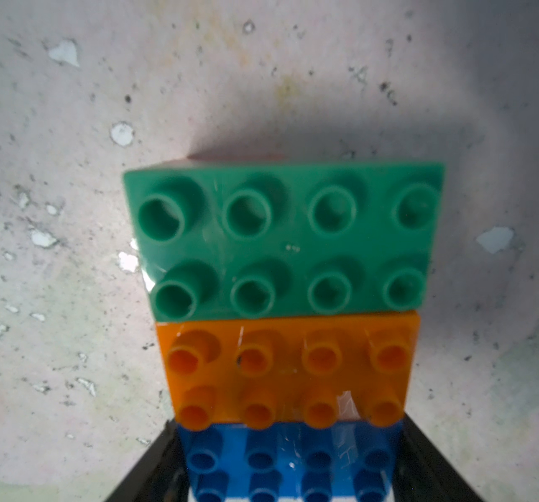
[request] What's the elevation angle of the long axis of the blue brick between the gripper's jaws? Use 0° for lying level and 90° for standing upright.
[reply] 1 deg.
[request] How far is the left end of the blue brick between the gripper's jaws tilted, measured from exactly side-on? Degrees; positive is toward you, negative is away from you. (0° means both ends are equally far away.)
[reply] 0
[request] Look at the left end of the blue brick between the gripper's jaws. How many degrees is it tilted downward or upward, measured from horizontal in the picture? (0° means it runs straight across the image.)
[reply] 1 deg downward.
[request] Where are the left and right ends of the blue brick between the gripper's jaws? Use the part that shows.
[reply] column 173, row 461 and column 411, row 459
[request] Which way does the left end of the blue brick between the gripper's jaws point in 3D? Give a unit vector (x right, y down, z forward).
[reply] (-1.00, 0.03, 0.07)
